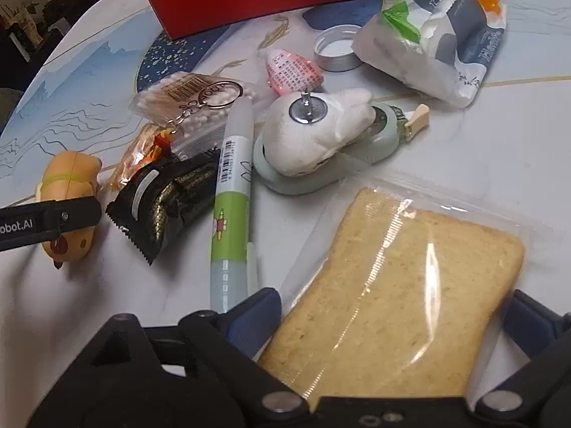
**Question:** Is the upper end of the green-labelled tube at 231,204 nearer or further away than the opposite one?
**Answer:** further away

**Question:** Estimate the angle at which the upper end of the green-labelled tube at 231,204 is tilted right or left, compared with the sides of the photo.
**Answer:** right by 5 degrees

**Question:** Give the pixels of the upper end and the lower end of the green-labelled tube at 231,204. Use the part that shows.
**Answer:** 245,96 and 227,313

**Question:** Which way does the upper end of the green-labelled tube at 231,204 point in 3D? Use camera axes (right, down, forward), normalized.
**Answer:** (0.01, -0.91, 0.41)

